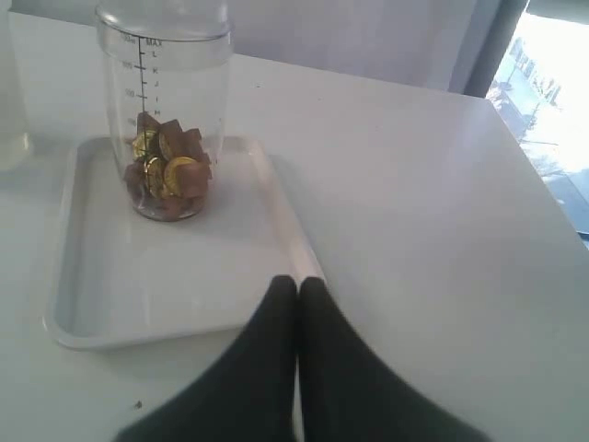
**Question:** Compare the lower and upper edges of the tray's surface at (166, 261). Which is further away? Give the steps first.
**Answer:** Normal (right, down, forward): x=0.16, y=-0.77, z=-0.61
Result: Upper

